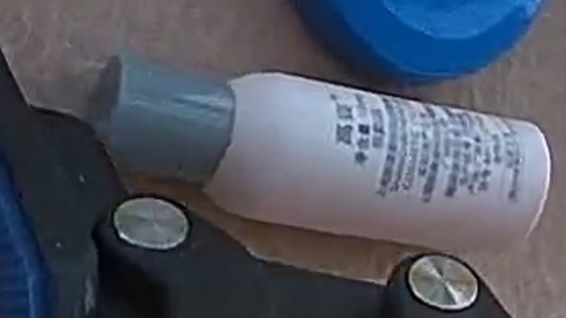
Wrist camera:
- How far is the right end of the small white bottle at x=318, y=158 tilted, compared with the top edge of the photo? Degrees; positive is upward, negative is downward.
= -14
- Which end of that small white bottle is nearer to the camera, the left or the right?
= Left
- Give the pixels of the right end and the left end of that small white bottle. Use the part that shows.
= x=543, y=208 and x=90, y=98
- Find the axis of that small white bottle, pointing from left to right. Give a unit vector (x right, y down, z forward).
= x=0.90, y=0.25, z=0.35
